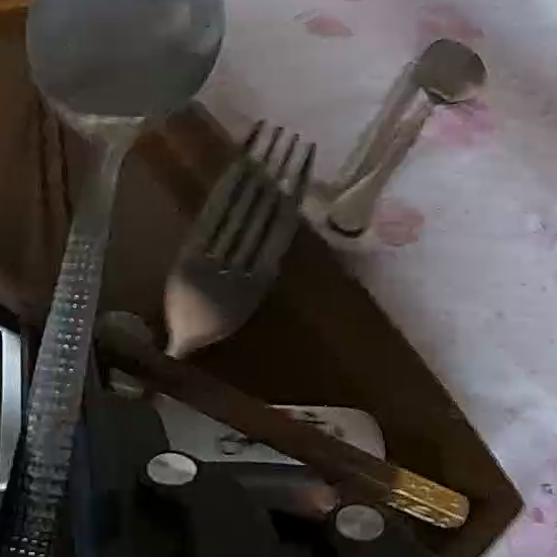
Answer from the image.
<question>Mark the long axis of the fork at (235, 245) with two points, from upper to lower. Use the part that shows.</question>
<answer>(287, 129) and (177, 359)</answer>
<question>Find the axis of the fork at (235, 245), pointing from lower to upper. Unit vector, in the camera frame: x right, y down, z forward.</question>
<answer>[0.34, -0.80, 0.50]</answer>
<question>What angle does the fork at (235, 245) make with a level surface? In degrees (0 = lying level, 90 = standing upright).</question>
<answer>13°.</answer>
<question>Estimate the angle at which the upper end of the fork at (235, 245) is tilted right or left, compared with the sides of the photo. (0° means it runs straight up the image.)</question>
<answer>25° right.</answer>
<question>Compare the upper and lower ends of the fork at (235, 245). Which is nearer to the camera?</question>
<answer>Lower.</answer>
